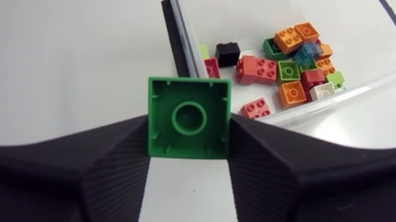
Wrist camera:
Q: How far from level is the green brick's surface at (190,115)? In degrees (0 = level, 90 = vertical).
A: 27°
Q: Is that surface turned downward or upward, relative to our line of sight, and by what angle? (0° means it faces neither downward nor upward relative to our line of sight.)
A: down by 9°
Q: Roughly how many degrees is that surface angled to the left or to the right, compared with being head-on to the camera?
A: right by 1°
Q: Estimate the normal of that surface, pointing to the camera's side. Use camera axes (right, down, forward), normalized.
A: x=0.05, y=0.14, z=-0.99
